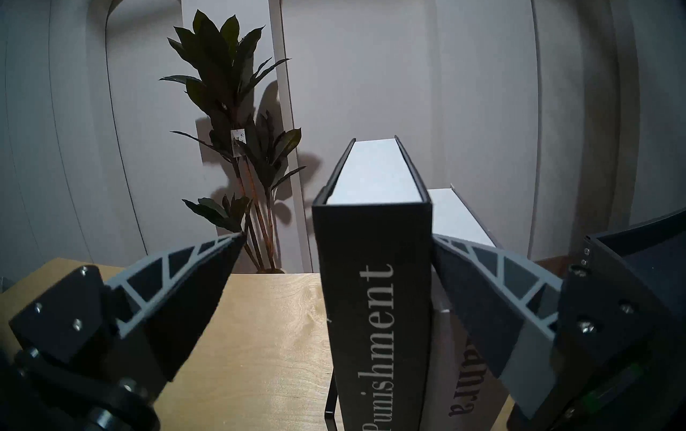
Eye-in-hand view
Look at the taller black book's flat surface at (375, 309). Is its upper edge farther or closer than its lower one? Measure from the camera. closer
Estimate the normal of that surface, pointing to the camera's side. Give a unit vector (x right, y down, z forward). (-0.10, 0.43, -0.90)
